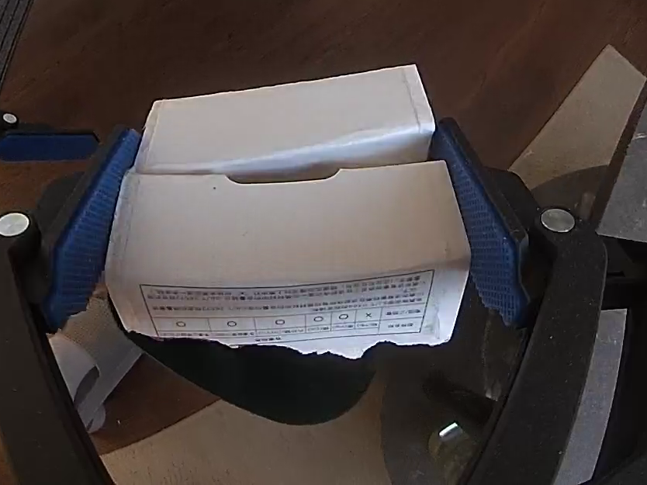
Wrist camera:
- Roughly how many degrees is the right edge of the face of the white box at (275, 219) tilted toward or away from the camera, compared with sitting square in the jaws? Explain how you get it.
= Normal (right, down, forward): (-0.01, -0.43, -0.90)
Line between the fingertips: (1.00, -0.02, 0.08)
Result: 4 degrees toward
